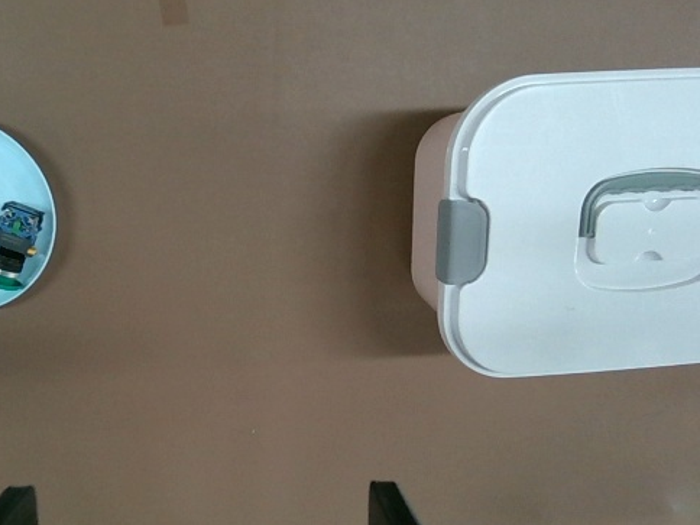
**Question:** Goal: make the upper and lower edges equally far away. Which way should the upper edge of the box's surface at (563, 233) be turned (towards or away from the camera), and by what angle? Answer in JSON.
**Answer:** {"turn": "away", "degrees": 12}

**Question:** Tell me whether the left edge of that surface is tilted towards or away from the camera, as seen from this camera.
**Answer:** Towards

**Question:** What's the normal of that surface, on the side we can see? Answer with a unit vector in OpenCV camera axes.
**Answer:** x=0.27, y=0.22, z=-0.94

